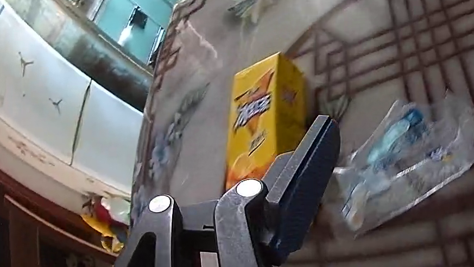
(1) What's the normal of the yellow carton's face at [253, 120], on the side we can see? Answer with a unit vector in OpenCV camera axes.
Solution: (-0.75, -0.33, -0.57)
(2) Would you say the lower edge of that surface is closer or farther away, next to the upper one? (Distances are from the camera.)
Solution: Closer.
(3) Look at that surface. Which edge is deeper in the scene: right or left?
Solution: Left.
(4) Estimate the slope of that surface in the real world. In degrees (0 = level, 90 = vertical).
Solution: 2 degrees.
